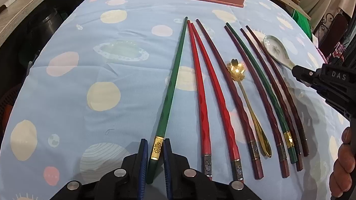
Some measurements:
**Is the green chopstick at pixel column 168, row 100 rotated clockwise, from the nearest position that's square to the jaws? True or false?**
true

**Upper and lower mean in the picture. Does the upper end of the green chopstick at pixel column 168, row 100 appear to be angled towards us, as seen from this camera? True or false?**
false

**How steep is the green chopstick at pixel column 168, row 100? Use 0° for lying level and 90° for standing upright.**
0°

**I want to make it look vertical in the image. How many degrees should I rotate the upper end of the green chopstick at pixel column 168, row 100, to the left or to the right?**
turn it 13° left

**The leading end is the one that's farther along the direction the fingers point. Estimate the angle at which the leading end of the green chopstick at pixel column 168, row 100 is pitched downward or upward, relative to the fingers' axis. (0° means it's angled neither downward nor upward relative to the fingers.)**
46° up

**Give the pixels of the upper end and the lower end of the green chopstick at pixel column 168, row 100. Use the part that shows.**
column 186, row 16 and column 147, row 183

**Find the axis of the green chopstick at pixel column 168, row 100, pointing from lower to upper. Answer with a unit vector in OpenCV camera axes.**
(0.16, -0.84, 0.51)

